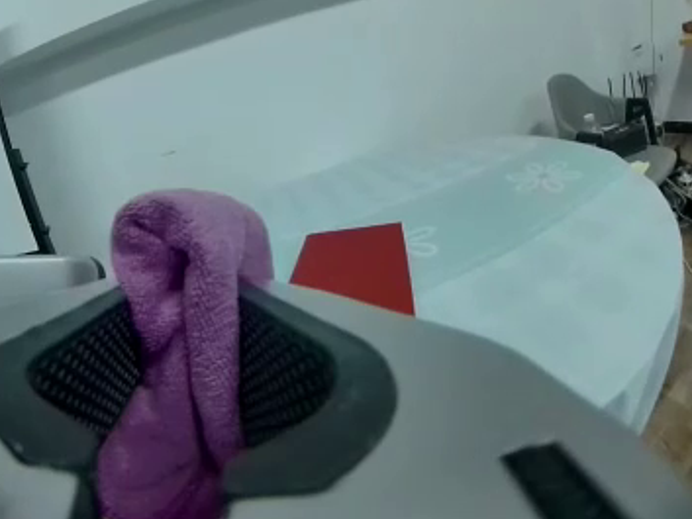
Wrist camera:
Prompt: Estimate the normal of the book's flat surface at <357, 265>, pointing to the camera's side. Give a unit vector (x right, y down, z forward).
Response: (-0.17, -0.82, -0.55)

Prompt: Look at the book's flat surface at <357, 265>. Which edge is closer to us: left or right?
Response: Right

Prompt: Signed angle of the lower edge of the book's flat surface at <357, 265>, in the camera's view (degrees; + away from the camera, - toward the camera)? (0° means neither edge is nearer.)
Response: -55

